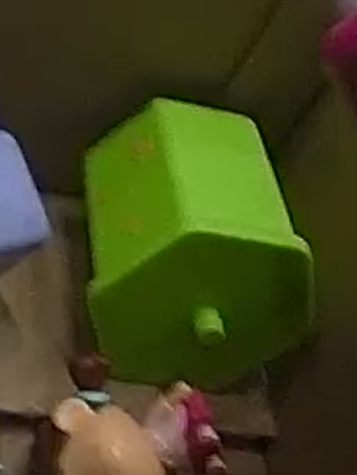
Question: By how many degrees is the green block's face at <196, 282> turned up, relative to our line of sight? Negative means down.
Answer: -43

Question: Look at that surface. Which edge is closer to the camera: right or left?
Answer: left

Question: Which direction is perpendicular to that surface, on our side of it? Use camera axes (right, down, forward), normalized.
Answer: (0.19, 0.63, -0.75)

